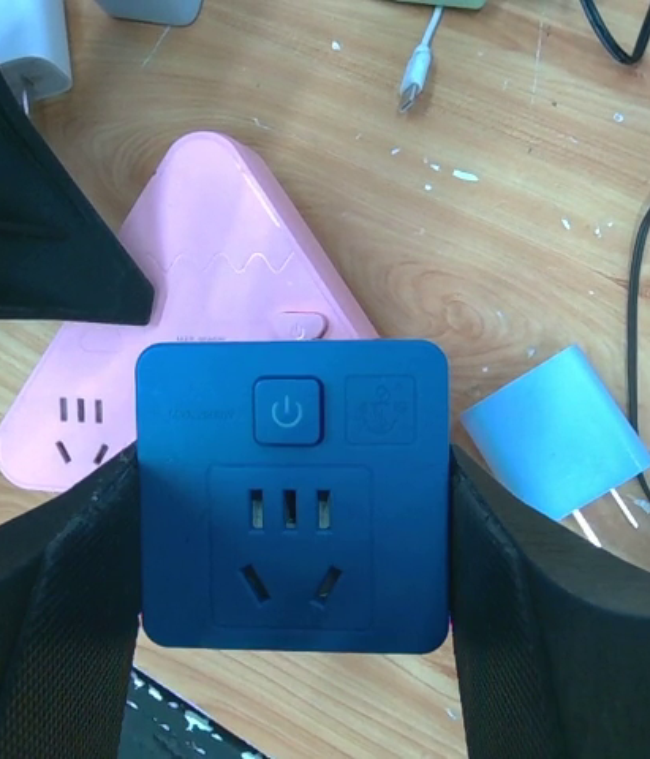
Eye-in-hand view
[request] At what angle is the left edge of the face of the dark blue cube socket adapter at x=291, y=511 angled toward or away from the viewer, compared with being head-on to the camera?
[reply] away by 7 deg
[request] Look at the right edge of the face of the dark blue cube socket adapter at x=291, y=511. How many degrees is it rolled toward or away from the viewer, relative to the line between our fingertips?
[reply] toward by 3 deg
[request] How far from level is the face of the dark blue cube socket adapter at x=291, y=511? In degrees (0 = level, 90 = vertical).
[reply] 8 deg
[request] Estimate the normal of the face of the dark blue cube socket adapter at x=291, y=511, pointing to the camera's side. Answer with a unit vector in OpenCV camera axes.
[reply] (-0.06, -0.03, -1.00)
